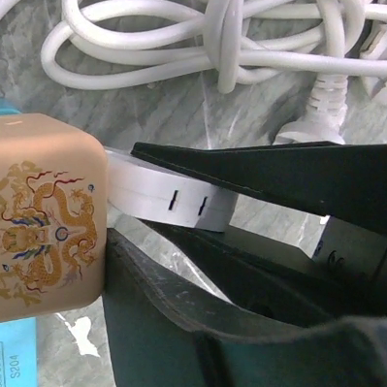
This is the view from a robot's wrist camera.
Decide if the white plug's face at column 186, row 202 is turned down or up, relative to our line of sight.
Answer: Down.
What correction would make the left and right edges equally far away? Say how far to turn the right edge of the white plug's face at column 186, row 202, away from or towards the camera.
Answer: Turn it 38° towards the camera.
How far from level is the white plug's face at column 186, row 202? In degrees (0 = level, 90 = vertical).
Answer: 3°.
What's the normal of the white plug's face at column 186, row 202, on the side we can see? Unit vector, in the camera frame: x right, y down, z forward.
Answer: x=0.60, y=0.31, z=-0.74
